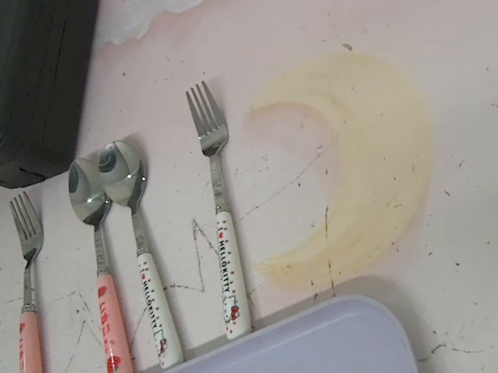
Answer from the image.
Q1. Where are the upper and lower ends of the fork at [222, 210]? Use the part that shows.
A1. [204, 81] and [240, 337]

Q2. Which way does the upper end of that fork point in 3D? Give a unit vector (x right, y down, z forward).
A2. x=-0.14, y=-0.82, z=0.55

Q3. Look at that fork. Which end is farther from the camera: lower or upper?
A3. Upper

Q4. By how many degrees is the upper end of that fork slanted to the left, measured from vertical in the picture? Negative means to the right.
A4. 8

